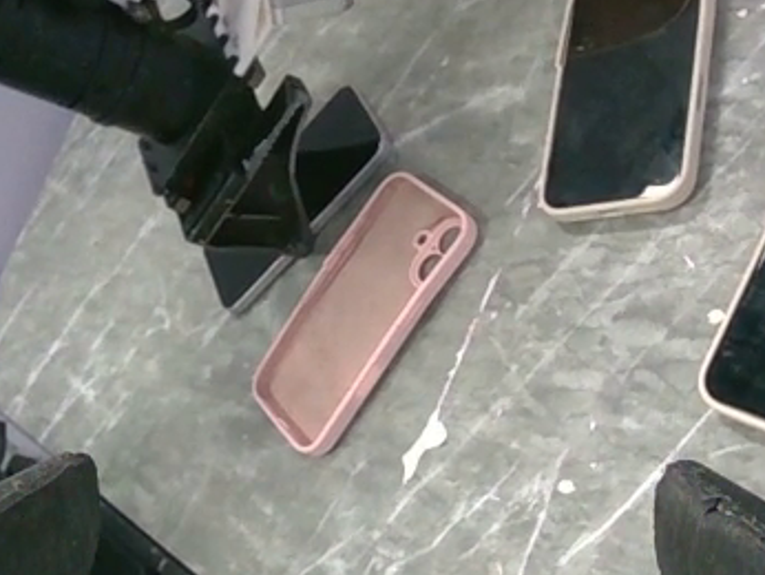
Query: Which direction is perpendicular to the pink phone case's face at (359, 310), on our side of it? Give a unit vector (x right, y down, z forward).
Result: x=-0.63, y=-0.35, z=-0.69
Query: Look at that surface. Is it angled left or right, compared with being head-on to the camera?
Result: left
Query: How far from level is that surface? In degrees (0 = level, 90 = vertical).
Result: 0°
